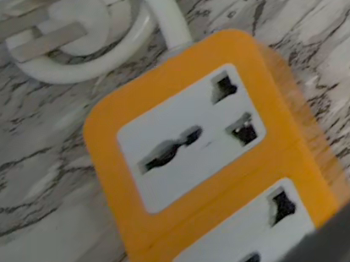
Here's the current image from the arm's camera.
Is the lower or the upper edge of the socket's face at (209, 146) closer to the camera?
Lower

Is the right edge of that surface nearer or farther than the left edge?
Nearer

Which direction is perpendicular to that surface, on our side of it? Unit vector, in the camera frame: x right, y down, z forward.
(-0.43, -0.29, -0.85)

